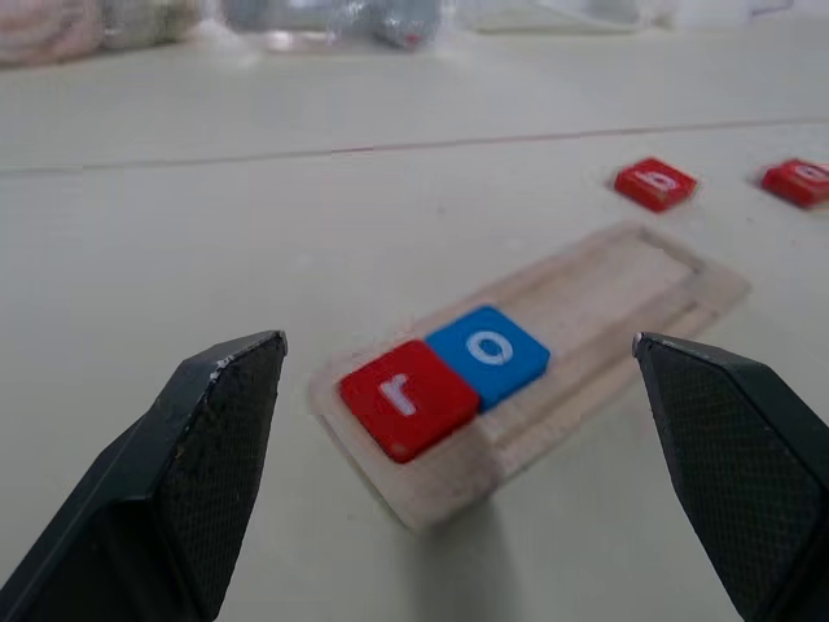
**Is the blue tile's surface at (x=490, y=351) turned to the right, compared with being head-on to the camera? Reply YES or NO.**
YES

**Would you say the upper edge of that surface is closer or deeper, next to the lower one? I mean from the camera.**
deeper

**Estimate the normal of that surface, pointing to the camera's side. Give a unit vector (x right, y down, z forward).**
x=0.11, y=-0.67, z=-0.74

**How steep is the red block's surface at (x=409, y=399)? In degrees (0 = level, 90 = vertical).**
4 degrees

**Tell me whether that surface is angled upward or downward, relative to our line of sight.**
up

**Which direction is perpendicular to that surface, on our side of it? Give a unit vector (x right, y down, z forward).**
x=0.07, y=-0.68, z=-0.73

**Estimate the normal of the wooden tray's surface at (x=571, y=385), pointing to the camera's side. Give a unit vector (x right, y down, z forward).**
x=0.08, y=-0.75, z=-0.66

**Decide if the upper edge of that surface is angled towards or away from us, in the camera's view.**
away

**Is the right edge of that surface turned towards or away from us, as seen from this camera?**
away

